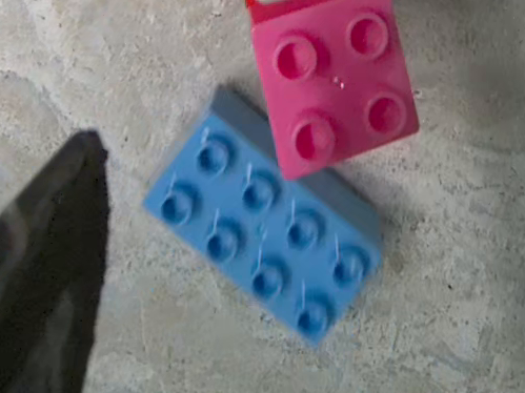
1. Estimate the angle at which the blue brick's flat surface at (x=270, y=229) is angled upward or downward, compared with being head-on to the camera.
28° down
